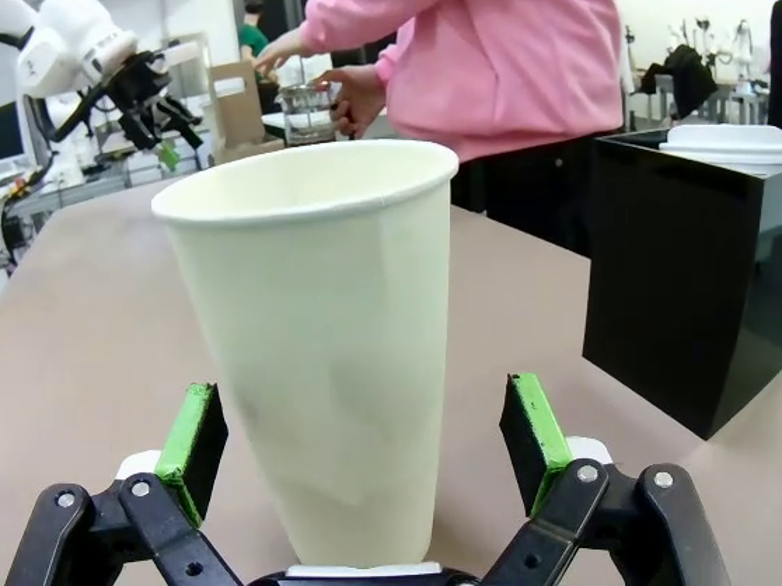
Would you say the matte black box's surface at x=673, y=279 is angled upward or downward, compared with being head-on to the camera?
down
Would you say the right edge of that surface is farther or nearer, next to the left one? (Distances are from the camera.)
nearer
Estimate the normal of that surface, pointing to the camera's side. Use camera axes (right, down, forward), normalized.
(-0.90, 0.27, -0.33)
